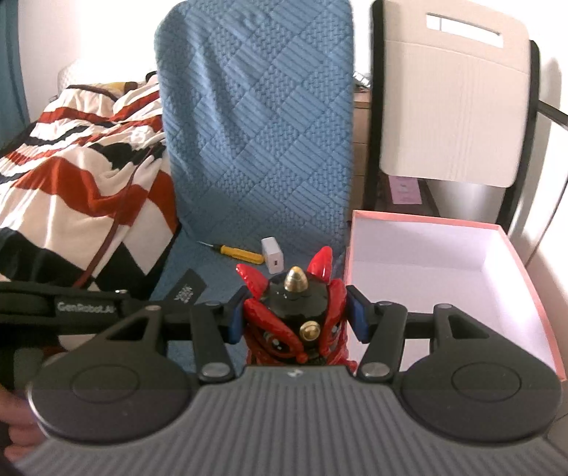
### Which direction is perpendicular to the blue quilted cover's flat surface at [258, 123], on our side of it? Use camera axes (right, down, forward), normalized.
[-0.24, 0.51, -0.83]

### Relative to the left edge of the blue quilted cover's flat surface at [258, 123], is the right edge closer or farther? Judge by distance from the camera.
closer

